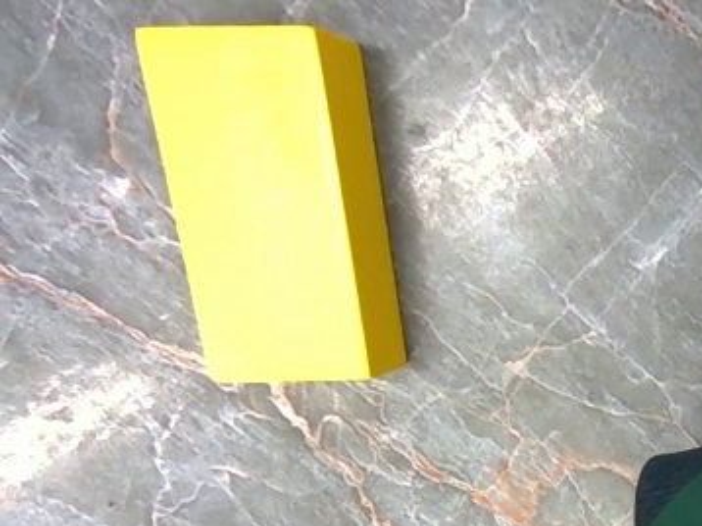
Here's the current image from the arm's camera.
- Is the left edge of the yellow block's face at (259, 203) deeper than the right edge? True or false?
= true
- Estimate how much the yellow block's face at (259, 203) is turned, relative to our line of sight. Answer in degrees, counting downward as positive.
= 1
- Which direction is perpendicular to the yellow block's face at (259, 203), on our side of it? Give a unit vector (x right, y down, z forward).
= (-0.45, 0.06, -0.89)
